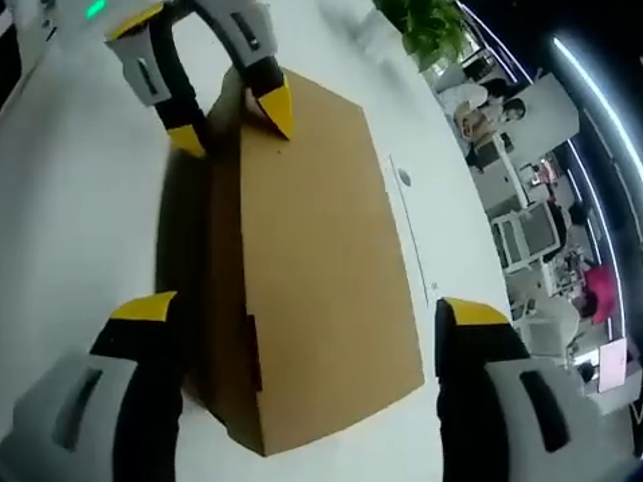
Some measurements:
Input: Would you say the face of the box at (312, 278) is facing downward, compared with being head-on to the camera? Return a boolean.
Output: false
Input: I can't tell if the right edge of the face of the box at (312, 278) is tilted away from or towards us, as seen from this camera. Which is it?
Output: away
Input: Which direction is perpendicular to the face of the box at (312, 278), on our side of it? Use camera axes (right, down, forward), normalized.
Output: [0.62, -0.32, -0.72]
